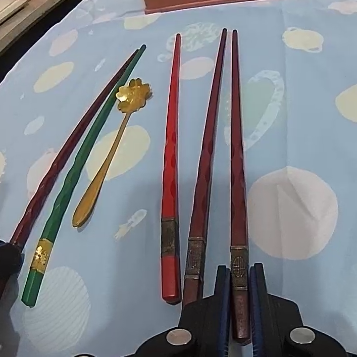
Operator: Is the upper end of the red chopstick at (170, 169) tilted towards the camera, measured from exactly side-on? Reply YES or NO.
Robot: NO
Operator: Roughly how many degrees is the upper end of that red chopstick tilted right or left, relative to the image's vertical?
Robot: Right by 2 deg
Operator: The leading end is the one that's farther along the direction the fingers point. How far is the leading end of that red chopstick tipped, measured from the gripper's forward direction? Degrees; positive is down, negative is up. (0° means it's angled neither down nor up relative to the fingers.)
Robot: -40
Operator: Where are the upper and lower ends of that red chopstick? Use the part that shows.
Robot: (178, 34) and (171, 304)
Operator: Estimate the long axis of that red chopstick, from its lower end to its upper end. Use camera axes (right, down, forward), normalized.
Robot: x=0.00, y=-0.77, z=0.63
